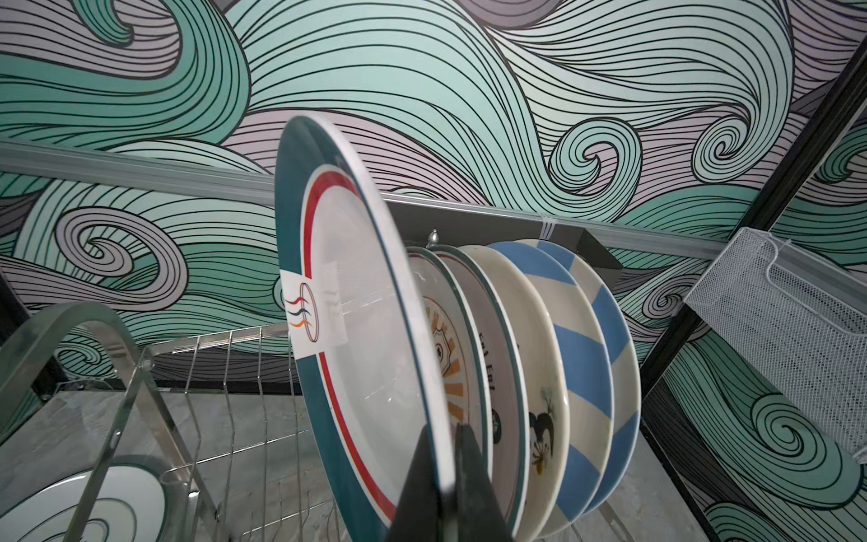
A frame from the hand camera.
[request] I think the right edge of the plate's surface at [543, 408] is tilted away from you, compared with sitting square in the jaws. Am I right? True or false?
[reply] false
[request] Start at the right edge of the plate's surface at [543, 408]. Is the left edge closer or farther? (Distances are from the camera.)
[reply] farther
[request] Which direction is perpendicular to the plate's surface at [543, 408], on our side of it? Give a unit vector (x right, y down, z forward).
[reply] x=-0.74, y=-0.14, z=-0.65
